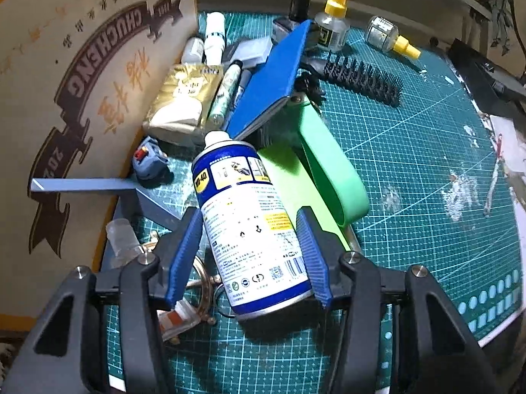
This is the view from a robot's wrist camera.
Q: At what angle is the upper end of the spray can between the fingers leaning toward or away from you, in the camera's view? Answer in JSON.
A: {"direction": "away", "degrees": 20}
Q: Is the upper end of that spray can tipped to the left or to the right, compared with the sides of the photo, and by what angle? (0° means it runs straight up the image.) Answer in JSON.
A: {"direction": "left", "degrees": 18}
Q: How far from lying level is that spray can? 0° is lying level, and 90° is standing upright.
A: 2 deg
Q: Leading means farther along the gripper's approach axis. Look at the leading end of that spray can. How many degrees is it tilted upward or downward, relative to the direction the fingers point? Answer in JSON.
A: {"direction": "up", "degrees": 41}
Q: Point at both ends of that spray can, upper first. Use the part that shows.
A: (217, 129) and (274, 311)
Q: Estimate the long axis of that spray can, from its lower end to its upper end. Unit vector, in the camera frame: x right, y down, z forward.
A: x=-0.32, y=-0.88, z=0.36
